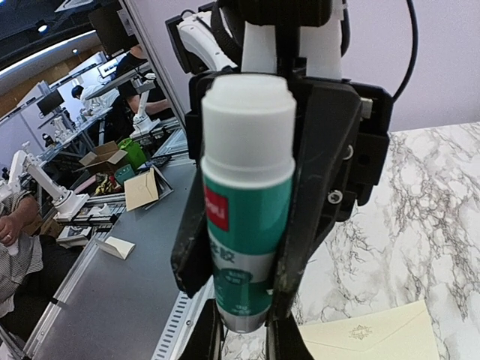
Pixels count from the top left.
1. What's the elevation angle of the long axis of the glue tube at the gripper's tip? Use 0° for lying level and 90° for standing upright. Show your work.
Ends: upper 248,74; lower 243,332
Axis, lower to upper (right, down, forward): (0.00, -0.87, -0.49)
Up: (-0.33, -0.76, -0.55)
Result: 69°
